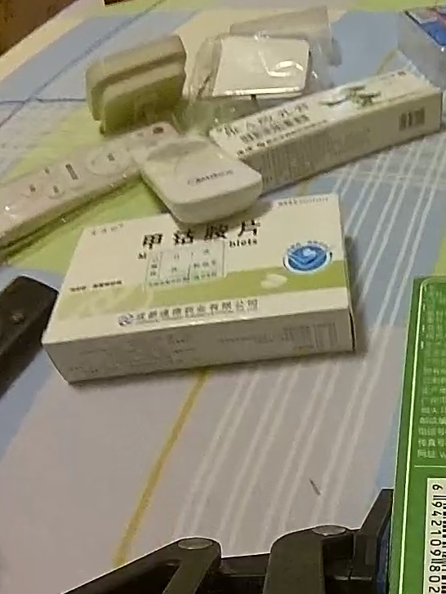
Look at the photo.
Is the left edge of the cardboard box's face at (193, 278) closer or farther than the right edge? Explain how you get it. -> Normal (right, down, forward): (-0.21, -0.70, -0.68)
Result: Farther.
